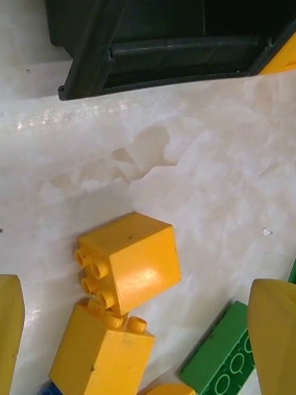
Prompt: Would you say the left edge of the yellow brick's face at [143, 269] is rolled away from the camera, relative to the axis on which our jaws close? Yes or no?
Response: No

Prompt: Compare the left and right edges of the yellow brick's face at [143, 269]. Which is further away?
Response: Right

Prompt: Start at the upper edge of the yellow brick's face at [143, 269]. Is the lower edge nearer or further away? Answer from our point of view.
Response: Further away

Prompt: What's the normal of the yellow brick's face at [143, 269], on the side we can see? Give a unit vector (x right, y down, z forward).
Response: x=0.60, y=0.16, z=-0.79

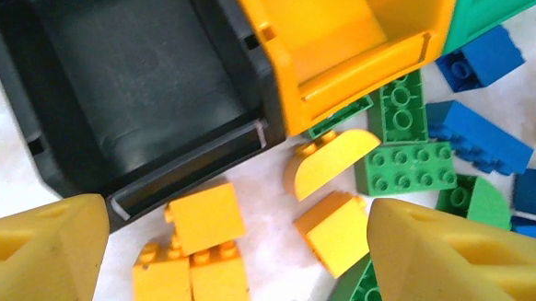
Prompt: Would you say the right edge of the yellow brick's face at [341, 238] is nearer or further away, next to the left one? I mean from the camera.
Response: Further away

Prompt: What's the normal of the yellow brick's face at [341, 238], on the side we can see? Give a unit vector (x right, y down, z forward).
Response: x=0.16, y=-0.01, z=-0.99

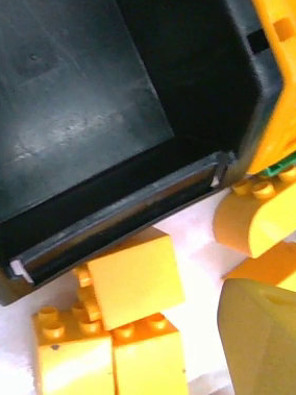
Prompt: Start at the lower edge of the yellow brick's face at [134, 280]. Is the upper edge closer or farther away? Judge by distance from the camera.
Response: Closer

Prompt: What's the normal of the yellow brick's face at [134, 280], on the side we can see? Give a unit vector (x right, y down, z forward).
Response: x=0.36, y=0.12, z=-0.92

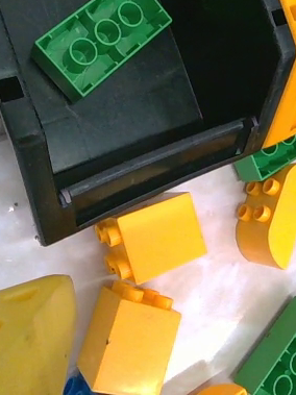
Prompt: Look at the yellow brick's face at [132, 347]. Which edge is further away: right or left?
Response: Right

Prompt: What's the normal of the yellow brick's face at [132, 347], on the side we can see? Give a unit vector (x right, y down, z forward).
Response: x=0.37, y=-0.01, z=-0.93

